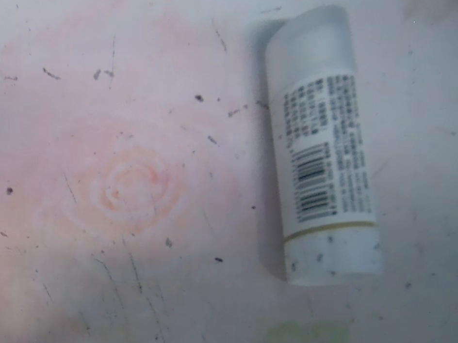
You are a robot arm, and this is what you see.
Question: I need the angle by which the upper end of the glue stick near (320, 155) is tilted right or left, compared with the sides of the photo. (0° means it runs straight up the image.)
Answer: left by 4°

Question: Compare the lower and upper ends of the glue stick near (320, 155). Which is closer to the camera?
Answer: lower

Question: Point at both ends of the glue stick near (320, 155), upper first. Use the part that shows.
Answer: (310, 9) and (330, 285)

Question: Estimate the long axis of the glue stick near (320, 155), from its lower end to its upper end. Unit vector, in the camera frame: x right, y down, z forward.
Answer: x=-0.12, y=-0.90, z=0.41

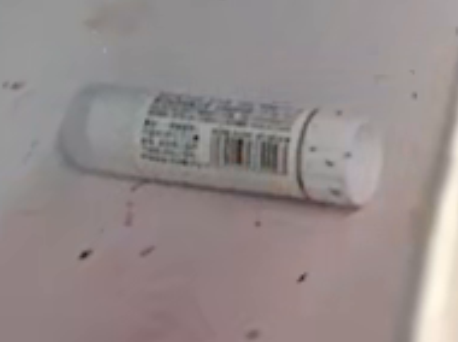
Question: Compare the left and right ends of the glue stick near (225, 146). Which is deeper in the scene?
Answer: left

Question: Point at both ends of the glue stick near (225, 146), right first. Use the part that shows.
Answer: (385, 169) and (62, 122)

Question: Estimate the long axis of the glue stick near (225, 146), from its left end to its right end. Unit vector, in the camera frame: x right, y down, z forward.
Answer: x=0.86, y=0.13, z=-0.49

